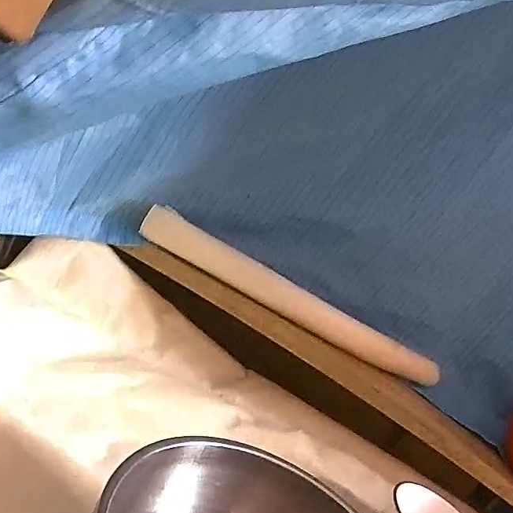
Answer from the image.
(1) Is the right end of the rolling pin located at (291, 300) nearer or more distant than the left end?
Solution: more distant
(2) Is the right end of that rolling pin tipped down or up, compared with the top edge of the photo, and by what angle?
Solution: 29° down
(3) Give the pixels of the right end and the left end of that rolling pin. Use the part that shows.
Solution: (435, 385) and (142, 224)
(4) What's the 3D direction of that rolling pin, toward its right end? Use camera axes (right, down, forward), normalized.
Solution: (0.87, 0.46, 0.20)
